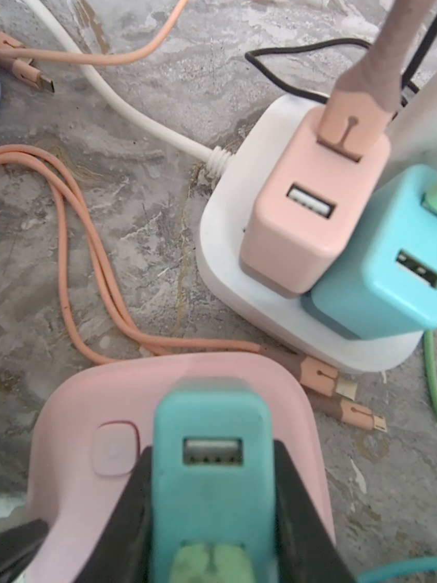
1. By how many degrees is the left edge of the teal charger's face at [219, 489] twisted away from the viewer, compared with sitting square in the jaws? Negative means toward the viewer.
2
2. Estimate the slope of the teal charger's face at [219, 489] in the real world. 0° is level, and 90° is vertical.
6 degrees
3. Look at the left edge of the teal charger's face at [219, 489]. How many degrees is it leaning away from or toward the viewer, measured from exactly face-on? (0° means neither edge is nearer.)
Toward by 1 degree
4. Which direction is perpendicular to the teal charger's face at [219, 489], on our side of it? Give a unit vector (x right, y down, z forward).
[0.01, -0.20, -0.98]
